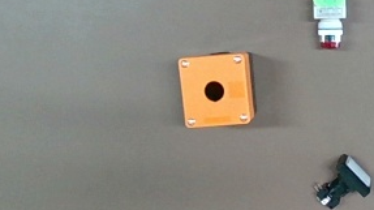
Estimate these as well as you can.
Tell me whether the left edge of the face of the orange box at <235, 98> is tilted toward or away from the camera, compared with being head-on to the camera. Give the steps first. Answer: Normal (right, down, forward): (-0.27, 0.15, -0.95)
Result: away from the camera
